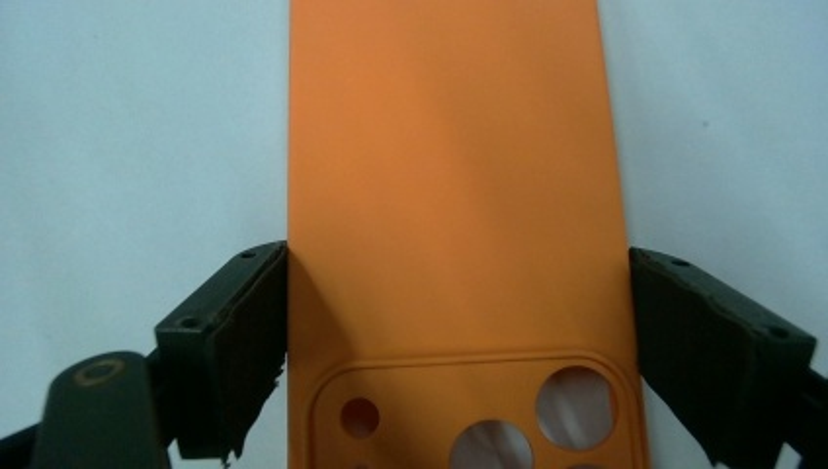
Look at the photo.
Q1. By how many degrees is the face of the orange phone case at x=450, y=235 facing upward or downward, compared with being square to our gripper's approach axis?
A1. Upward by 28 degrees

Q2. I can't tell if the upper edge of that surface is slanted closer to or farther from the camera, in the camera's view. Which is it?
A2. Farther from the camera

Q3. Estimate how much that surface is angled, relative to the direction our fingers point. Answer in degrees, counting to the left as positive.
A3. 0

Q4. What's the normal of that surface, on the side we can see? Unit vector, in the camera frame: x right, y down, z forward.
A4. x=0.01, y=-0.19, z=-0.98

